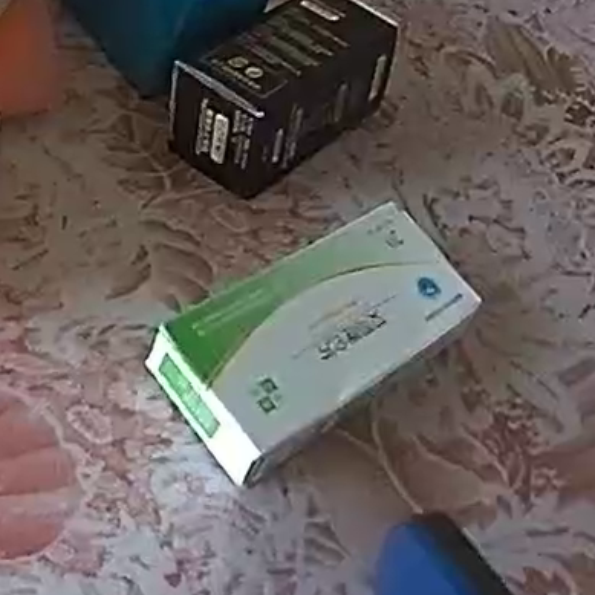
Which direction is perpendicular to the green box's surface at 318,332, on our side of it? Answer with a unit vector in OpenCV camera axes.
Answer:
[0.38, -0.56, -0.73]
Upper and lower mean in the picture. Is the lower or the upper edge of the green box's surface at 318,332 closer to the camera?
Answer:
lower
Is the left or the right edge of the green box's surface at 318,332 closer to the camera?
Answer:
left
